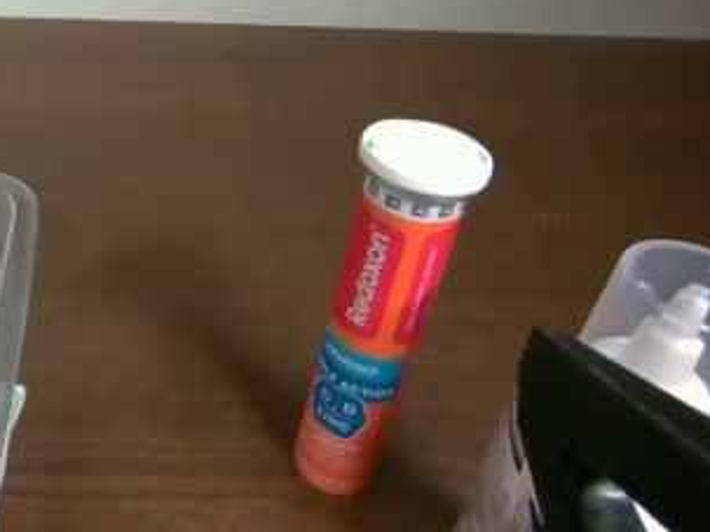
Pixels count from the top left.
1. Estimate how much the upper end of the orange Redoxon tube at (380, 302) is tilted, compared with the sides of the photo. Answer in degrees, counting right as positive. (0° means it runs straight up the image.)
16
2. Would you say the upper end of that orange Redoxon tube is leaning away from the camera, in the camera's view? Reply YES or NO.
NO
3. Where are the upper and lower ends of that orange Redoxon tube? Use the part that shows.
(429, 122) and (327, 492)
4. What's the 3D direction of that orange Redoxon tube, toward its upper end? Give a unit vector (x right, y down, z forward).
x=0.19, y=-0.73, z=-0.66
